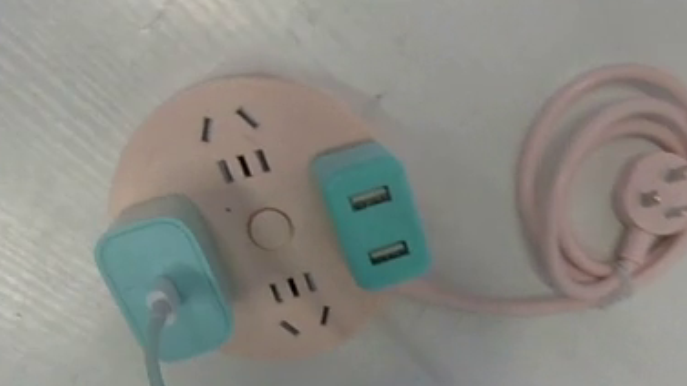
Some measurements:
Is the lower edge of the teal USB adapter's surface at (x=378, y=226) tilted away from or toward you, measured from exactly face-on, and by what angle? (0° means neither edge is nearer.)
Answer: Away by 13°.
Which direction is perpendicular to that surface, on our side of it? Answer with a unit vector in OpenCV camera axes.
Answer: x=0.10, y=0.18, z=-0.98
